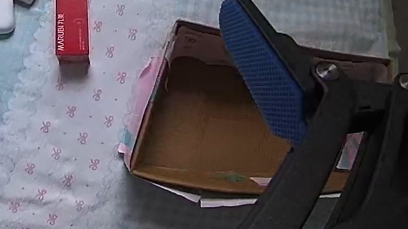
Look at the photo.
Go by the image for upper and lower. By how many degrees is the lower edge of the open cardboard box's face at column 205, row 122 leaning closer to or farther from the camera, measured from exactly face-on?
2° farther.
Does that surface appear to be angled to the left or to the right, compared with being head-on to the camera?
Right.
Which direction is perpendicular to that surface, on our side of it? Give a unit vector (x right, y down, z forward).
[0.26, 0.00, -0.97]
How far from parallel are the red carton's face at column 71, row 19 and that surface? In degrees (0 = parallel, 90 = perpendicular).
5°.
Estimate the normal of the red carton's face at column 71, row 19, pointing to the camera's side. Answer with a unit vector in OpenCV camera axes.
[0.34, 0.00, -0.94]
